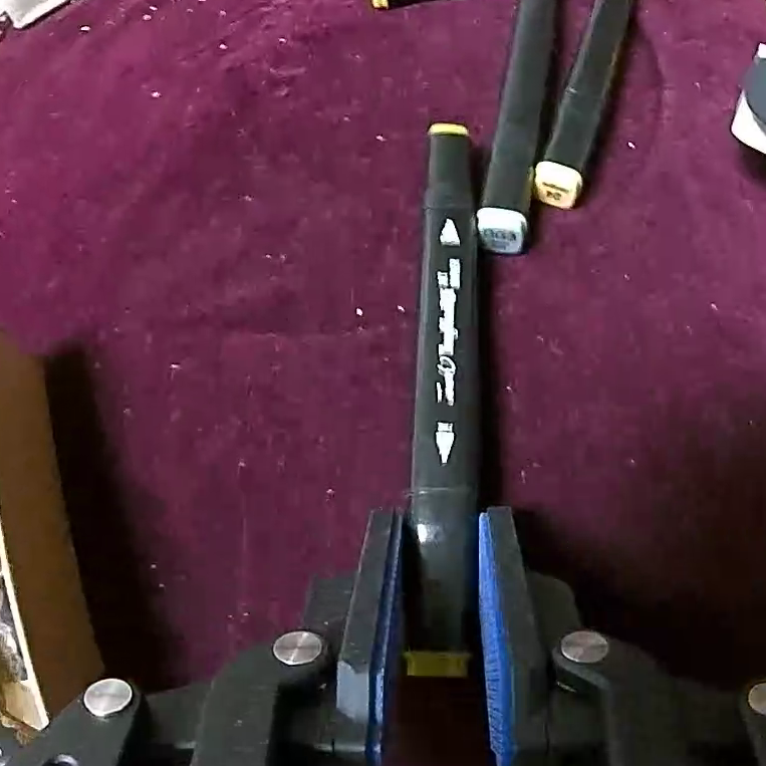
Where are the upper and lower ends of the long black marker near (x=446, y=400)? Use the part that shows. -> (x=451, y=123) and (x=440, y=675)
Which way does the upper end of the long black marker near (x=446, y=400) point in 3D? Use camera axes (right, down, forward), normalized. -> (0.06, -0.91, 0.40)
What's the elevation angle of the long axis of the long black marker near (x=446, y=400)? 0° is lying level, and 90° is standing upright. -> 0°
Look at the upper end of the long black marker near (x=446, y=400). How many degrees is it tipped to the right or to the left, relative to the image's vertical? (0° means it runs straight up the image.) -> 1° right
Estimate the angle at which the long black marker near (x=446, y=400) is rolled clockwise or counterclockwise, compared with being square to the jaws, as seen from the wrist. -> 2° CW
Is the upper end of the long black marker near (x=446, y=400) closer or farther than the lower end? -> farther
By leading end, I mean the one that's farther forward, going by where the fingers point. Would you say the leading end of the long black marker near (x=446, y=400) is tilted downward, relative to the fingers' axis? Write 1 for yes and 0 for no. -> 0
